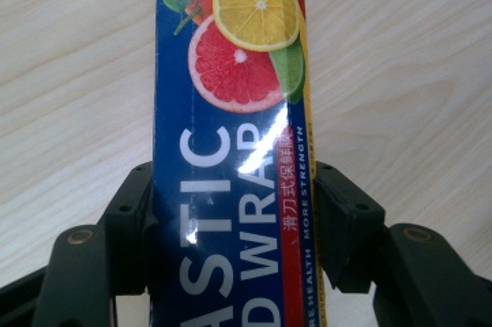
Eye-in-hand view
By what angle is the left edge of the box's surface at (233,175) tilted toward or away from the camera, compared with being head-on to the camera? 4° toward the camera
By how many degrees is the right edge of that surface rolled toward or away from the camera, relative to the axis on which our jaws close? 2° toward the camera
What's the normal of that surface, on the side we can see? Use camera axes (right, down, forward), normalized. (0.10, -0.17, -0.98)
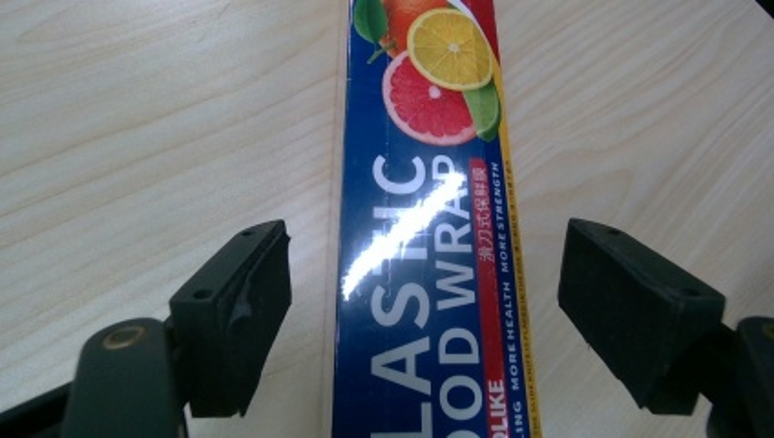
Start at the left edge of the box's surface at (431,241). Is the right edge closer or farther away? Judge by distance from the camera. farther away
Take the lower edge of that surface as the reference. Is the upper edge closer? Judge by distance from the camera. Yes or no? no
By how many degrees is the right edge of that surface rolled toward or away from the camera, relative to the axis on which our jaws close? 8° away from the camera
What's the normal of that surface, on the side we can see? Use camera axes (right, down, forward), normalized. (0.14, -0.32, -0.94)
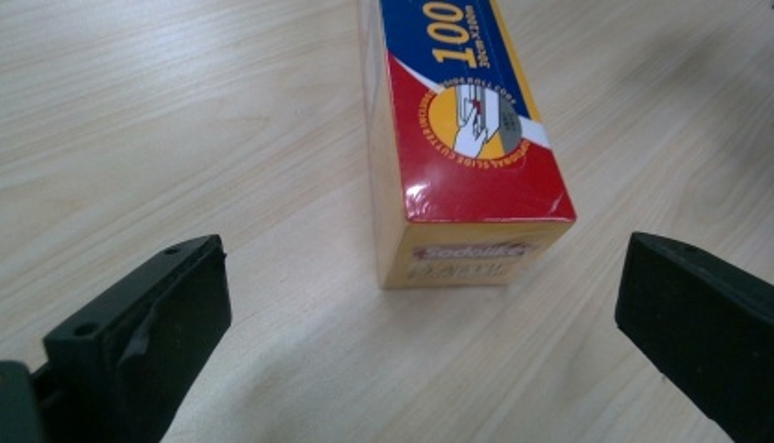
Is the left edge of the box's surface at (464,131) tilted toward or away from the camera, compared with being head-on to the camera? toward the camera
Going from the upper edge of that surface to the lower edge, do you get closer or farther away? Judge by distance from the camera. closer
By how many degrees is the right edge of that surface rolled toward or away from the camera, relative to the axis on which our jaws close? 8° away from the camera
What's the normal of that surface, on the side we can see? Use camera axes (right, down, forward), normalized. (0.14, -0.47, -0.87)
